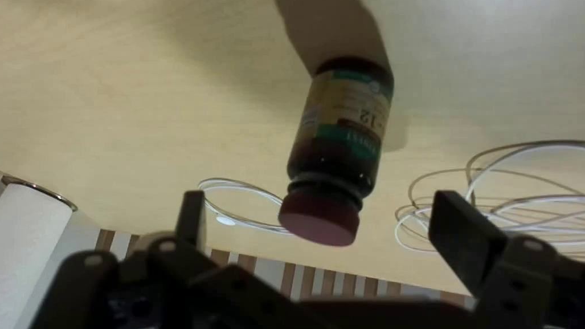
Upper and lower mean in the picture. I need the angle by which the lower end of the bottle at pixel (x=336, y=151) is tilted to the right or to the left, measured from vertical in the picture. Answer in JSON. {"direction": "left", "degrees": 14}
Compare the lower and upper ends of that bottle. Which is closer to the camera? The lower end.
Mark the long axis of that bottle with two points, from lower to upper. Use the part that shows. (x=313, y=241) and (x=359, y=58)
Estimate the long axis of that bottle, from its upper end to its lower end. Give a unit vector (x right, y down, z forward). [-0.26, 0.91, -0.32]
